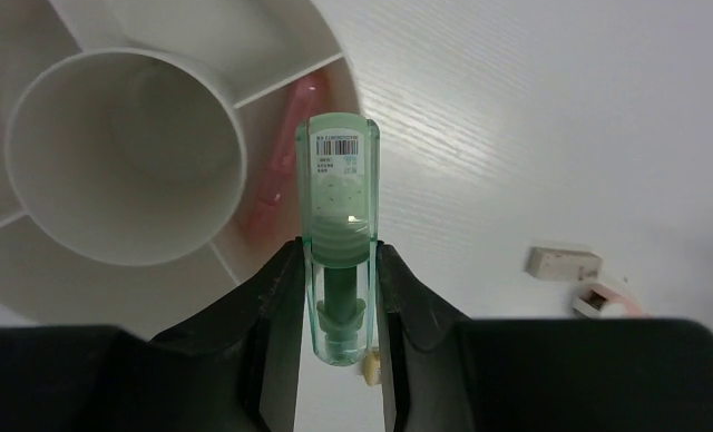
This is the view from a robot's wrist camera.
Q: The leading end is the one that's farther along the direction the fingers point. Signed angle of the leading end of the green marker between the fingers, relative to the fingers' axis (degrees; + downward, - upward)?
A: -49
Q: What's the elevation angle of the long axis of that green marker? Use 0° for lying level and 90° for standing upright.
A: 7 degrees.
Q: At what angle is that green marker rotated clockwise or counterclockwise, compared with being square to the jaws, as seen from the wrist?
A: 0 degrees.
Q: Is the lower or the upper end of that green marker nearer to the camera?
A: Upper.
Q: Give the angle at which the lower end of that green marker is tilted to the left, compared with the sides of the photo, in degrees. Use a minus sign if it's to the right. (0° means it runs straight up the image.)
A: -1
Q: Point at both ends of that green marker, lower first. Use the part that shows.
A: (x=343, y=364) and (x=338, y=113)
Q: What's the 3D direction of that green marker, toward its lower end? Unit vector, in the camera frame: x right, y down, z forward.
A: (0.01, 0.98, 0.19)
